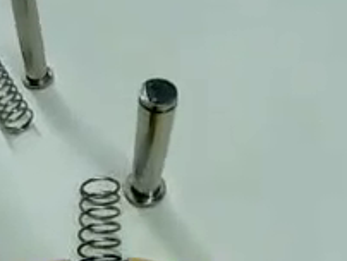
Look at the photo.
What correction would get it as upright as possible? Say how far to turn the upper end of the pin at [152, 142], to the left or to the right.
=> 0 degrees
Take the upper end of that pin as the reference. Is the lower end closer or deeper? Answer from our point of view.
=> deeper
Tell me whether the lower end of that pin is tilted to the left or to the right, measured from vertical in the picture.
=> to the left
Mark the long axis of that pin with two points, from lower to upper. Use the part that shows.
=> [142, 206] and [160, 78]
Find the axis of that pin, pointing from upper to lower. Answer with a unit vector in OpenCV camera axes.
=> x=-0.13, y=0.63, z=0.77
